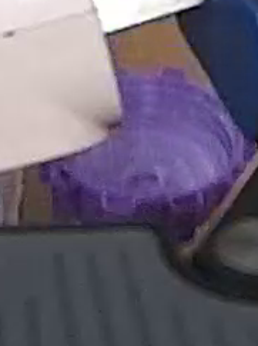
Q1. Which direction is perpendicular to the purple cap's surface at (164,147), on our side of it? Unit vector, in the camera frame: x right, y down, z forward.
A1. (0.02, -0.55, -0.84)

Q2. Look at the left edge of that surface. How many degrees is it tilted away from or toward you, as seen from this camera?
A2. 3° toward

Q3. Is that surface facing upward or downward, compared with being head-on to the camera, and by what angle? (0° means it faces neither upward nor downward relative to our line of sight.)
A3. 35° up

